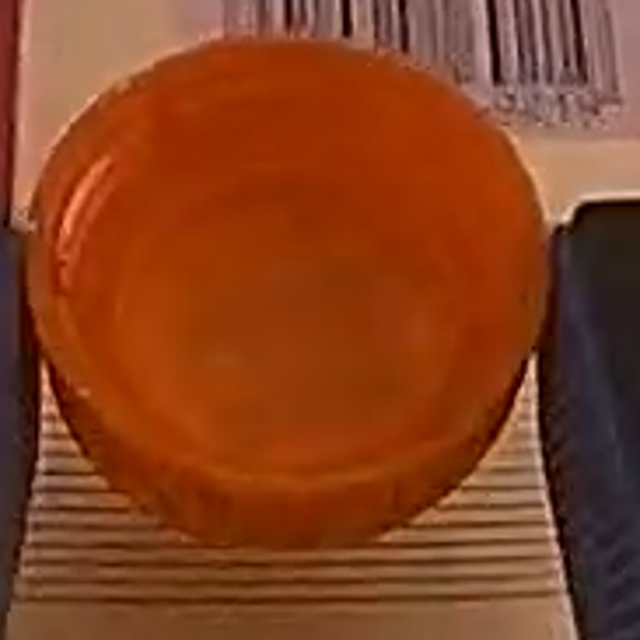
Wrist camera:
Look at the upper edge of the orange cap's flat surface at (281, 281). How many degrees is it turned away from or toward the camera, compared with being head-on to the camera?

Away from the camera by 11 degrees

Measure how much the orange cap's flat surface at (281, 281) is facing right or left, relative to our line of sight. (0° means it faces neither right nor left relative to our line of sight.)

Right by 2 degrees

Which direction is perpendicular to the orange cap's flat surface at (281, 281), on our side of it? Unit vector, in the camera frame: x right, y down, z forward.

(0.05, -0.17, -0.98)

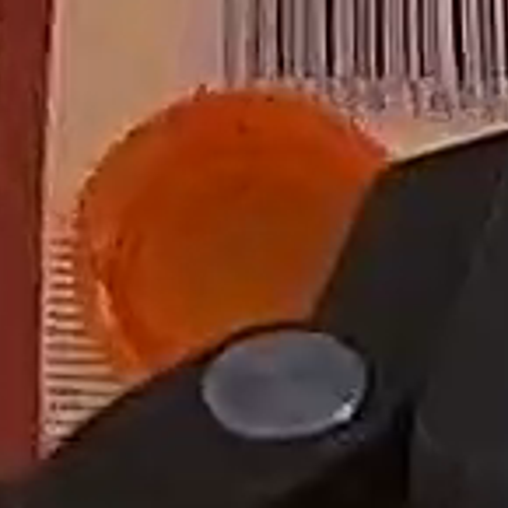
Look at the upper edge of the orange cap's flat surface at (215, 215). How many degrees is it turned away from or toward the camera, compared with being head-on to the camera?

Away from the camera by 4 degrees

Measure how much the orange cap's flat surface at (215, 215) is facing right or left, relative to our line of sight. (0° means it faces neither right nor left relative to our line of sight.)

Left by 4 degrees

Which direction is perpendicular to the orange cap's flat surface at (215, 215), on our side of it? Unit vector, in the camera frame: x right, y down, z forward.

(-0.05, -0.06, -1.00)

